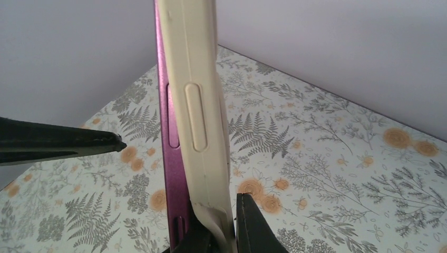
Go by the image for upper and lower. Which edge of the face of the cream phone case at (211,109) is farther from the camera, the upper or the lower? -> the lower edge
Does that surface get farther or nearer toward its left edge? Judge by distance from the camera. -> nearer
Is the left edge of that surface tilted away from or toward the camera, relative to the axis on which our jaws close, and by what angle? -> 13° toward the camera
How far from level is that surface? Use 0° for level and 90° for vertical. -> 58°
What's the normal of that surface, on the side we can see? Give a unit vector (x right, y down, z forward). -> [0.19, 0.30, -0.93]
